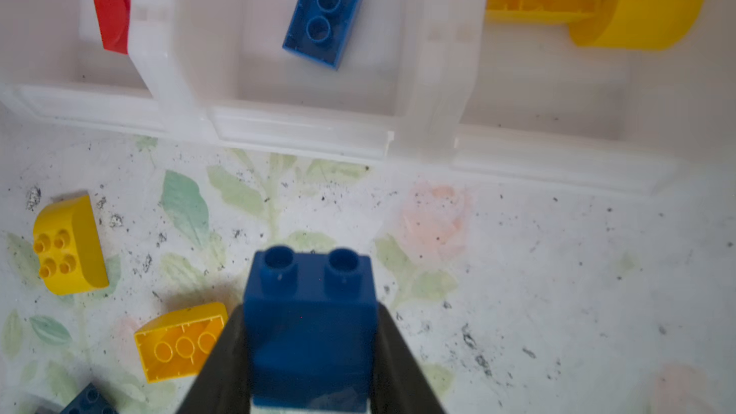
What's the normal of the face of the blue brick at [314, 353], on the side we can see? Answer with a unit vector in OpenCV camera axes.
(0.09, 0.39, -0.92)
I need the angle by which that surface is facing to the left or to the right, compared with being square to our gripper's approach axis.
Left by 4°.
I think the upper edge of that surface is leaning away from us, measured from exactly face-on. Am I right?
No.
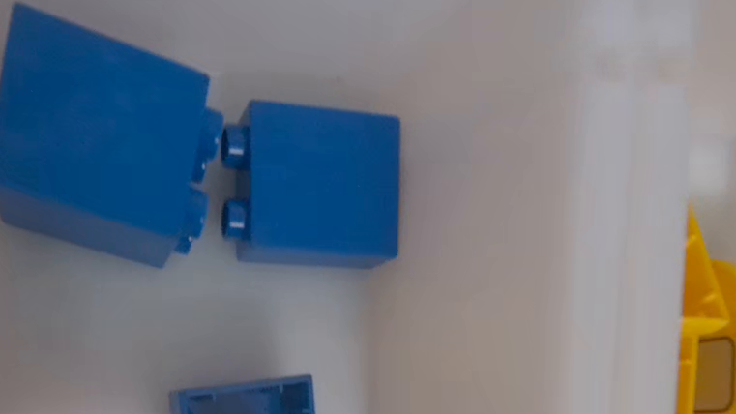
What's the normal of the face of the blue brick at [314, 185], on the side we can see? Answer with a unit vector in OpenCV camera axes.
(0.39, -0.25, -0.89)
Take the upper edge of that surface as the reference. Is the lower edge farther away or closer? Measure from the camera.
Closer.
